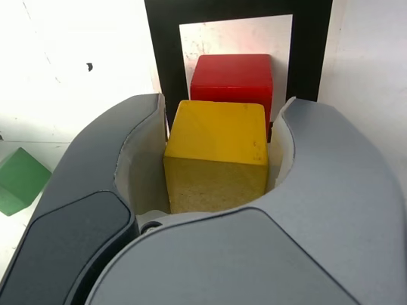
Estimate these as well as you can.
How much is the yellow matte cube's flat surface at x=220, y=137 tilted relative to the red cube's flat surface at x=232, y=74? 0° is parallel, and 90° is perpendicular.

6°

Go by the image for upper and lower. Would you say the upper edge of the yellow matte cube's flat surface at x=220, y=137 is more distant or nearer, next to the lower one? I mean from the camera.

more distant

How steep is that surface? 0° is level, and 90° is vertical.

85°

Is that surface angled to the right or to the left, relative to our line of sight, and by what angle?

0°

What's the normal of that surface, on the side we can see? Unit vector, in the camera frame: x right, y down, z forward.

[-0.03, -0.68, -0.73]

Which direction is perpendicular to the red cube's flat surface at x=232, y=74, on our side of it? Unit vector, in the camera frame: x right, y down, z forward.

[-0.03, -0.76, -0.65]

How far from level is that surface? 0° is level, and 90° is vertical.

89°

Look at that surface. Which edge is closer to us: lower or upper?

lower

